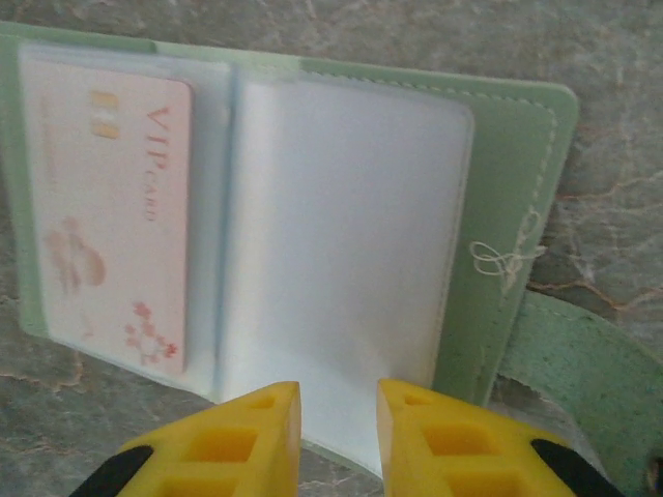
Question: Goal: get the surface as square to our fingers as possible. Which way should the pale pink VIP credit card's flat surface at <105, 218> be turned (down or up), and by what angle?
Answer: Turn it 11 degrees down.

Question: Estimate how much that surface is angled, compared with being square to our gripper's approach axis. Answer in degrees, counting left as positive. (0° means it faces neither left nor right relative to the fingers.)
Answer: 20

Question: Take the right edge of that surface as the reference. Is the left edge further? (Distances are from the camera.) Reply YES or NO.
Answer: YES

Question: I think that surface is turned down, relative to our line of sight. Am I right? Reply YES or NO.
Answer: YES

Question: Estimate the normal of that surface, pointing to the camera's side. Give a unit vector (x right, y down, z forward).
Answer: [-0.35, 0.26, -0.90]

